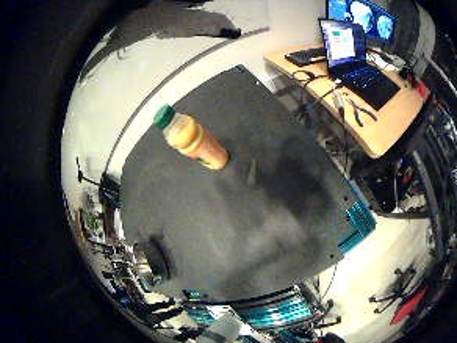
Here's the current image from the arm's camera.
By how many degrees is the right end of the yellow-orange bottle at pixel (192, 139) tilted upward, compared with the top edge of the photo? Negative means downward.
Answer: -38
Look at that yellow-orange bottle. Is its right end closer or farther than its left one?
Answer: farther
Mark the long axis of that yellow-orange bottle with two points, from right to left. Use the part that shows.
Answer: (226, 163) and (158, 111)
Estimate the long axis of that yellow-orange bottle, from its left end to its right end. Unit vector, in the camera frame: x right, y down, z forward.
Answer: x=0.54, y=0.33, z=0.77
